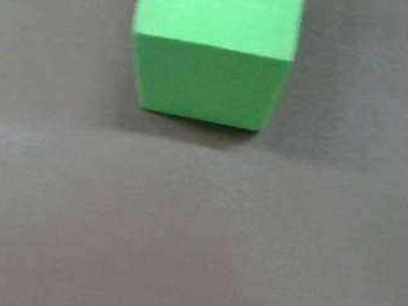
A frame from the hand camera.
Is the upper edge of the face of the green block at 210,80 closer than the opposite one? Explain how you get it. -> Normal (right, down, forward): (-0.21, 0.90, -0.38)
Result: Yes.
